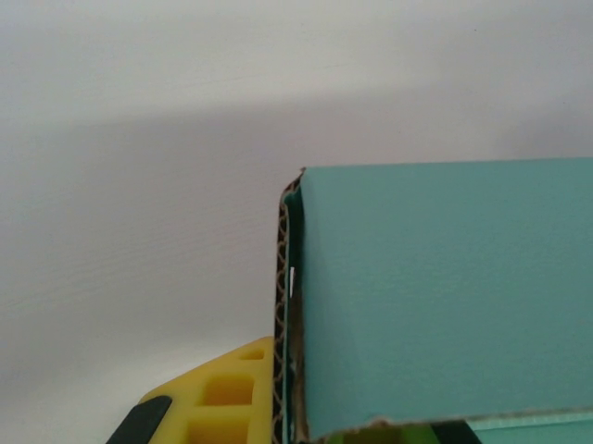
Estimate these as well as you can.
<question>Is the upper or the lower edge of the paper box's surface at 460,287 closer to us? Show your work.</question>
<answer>Normal (right, down, forward): x=0.03, y=-0.58, z=-0.82
Result: lower</answer>
